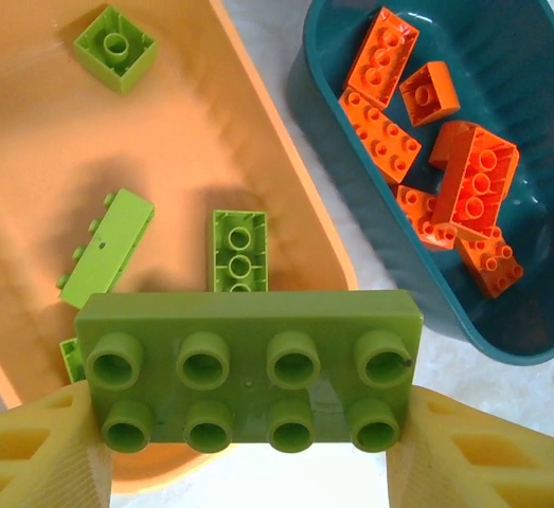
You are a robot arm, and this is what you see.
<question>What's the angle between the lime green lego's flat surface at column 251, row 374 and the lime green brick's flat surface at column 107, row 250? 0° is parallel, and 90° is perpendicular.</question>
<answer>27°</answer>
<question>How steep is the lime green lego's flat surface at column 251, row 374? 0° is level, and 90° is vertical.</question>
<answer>27°</answer>
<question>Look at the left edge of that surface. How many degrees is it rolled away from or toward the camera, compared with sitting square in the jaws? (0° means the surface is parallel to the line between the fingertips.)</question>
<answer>0°</answer>
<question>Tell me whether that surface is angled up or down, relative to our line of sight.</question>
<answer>down</answer>
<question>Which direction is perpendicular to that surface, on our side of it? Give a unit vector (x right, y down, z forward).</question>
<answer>[0.05, 0.35, -0.94]</answer>
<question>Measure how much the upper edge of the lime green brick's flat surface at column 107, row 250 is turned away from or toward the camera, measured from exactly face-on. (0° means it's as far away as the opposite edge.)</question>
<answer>3° away</answer>
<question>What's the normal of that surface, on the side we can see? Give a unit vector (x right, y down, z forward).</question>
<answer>[0.29, -0.05, -0.96]</answer>
